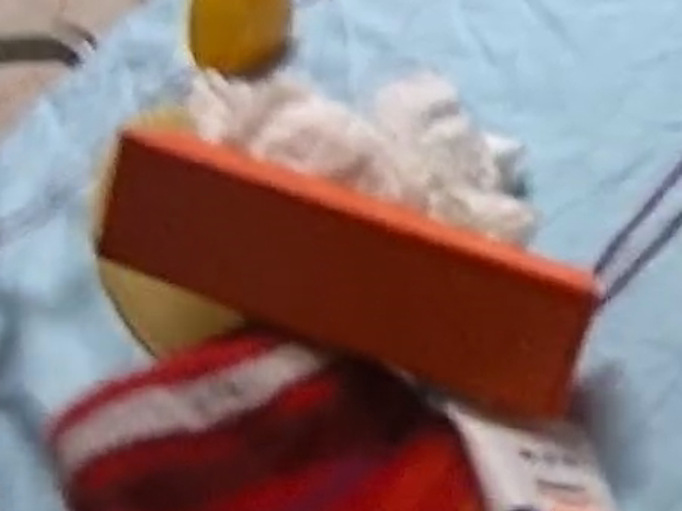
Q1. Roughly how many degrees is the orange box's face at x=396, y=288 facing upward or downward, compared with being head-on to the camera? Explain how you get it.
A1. Normal (right, down, forward): (-0.18, 0.08, -0.98)
Result: Down by 7°.

